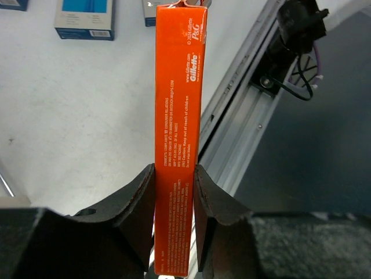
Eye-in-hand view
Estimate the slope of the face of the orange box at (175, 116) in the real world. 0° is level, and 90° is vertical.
34°
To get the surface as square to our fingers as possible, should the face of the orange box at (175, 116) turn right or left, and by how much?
turn it right by 2°
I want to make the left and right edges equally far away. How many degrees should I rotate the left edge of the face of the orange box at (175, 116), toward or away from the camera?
turn it toward the camera by 5°
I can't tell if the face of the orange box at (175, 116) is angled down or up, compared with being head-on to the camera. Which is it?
down
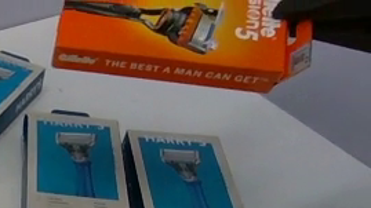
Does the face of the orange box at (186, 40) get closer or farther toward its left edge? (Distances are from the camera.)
closer
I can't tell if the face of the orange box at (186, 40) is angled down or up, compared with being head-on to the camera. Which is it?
up
